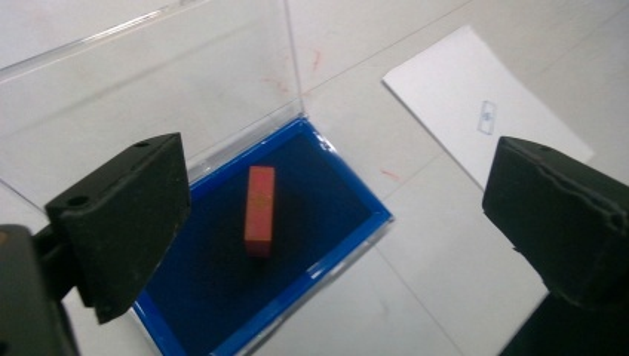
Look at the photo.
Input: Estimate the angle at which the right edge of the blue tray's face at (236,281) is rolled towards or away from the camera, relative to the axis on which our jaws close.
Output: 8 degrees away
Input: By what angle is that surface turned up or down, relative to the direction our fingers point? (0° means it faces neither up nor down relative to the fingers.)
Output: 40 degrees up
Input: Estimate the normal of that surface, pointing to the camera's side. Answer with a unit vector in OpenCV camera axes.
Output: [0.15, -0.38, -0.91]
